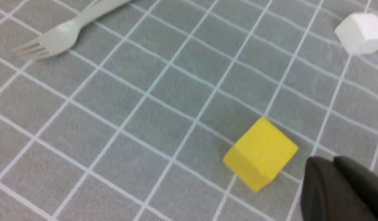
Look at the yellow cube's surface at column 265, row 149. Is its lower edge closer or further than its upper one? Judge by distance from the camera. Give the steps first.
Normal (right, down, forward): [0.15, -0.44, -0.88]
Result: closer
